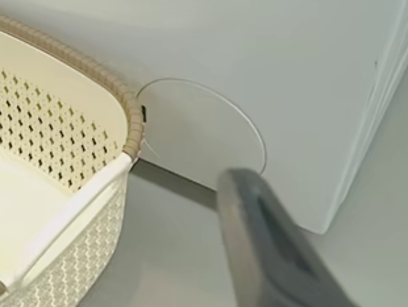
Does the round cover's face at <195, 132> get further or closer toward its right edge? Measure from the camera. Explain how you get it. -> Normal (right, down, forward): [-0.42, 0.67, -0.61]
Result: Closer.
